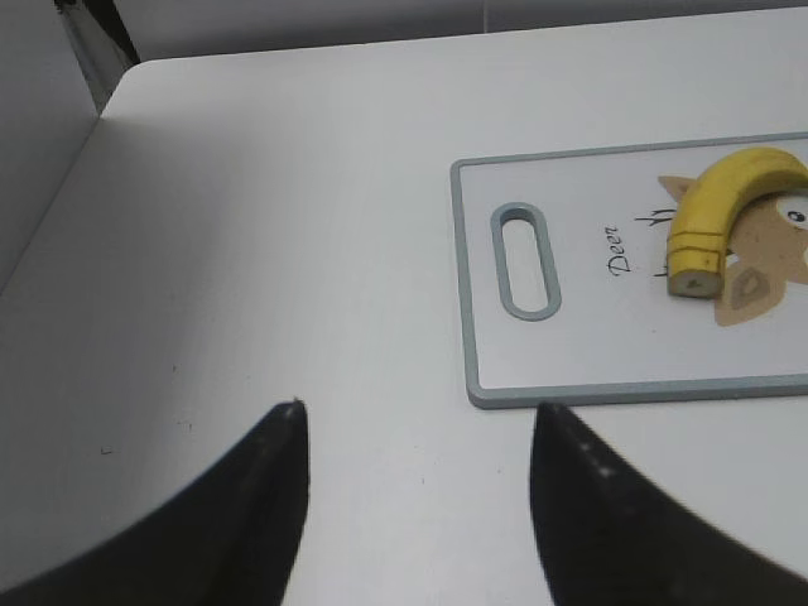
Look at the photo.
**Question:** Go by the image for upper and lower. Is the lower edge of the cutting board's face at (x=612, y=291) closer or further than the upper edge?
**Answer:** Closer

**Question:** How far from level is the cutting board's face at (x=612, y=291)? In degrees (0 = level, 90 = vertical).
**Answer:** 1°

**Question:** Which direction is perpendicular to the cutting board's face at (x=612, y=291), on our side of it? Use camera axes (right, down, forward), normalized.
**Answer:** (-0.10, -0.60, -0.79)

